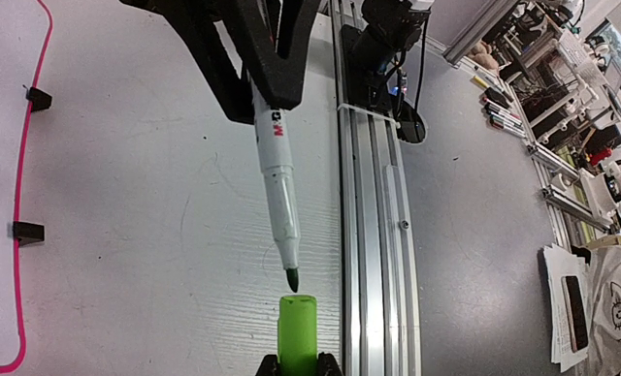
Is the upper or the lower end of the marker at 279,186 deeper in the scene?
upper
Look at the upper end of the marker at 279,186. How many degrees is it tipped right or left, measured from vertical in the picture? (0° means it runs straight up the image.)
8° left
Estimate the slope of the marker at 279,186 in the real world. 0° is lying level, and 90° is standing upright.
16°
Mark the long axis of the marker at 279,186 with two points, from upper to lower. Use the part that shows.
264,81 and 295,292
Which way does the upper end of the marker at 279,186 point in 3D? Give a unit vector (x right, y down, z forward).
x=-0.16, y=-0.98, z=0.14
